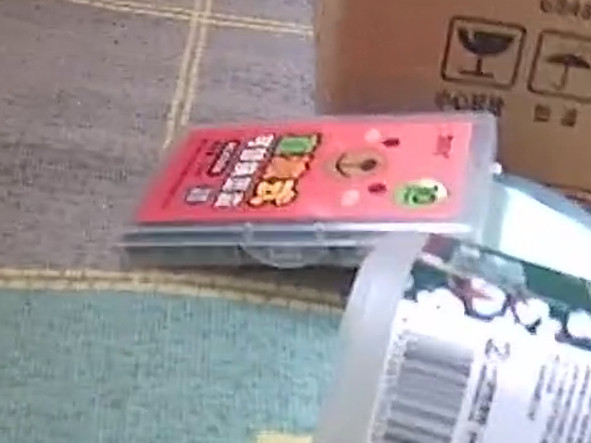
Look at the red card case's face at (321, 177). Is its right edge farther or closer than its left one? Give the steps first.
Normal (right, down, forward): x=-0.19, y=-0.82, z=-0.54
Result: closer
